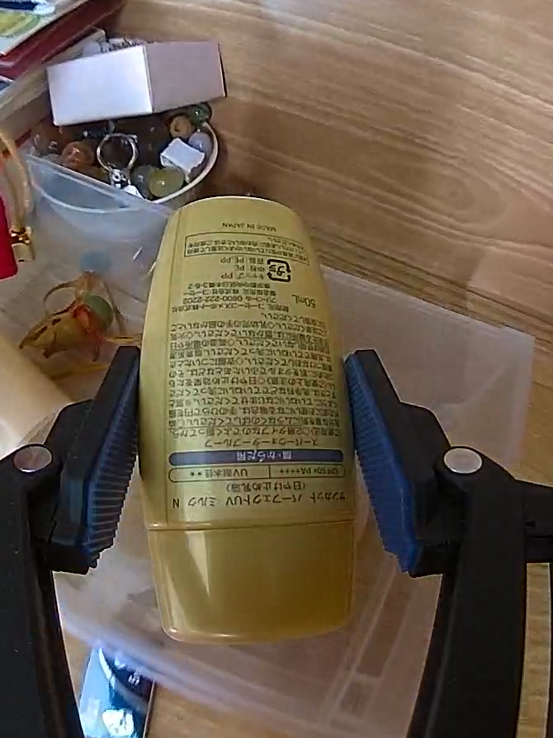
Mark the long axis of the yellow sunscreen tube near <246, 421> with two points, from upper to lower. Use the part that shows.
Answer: <232, 196> and <260, 641>
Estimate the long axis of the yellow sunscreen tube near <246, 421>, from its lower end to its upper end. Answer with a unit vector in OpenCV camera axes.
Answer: x=-0.09, y=-0.94, z=0.33
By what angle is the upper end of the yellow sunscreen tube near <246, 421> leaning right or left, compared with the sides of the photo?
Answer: 4° left
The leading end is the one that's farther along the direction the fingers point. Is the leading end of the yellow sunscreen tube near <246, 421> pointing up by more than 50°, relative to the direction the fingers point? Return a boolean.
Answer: False
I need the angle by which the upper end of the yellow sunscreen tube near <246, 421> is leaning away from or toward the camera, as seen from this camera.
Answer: 17° away from the camera
